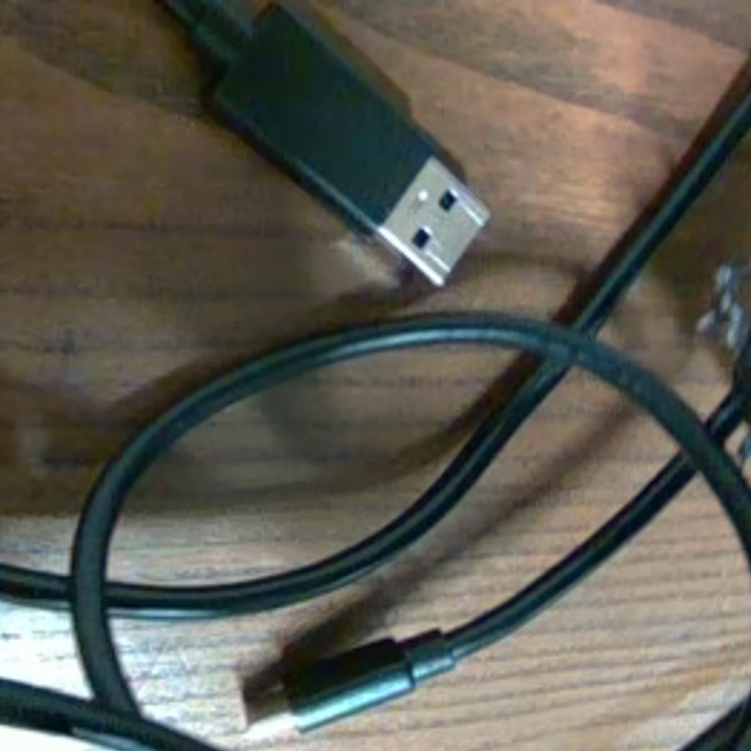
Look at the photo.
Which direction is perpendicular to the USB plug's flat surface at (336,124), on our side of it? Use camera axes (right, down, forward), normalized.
x=0.40, y=0.14, z=-0.90
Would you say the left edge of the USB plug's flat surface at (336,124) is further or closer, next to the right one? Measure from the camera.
Closer
